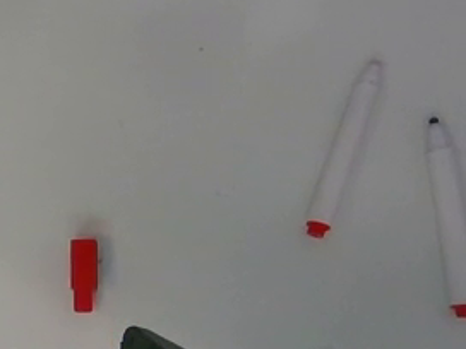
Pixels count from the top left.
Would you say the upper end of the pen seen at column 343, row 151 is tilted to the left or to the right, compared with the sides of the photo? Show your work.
Ends: upper column 377, row 60; lower column 312, row 236
Result: To the right.

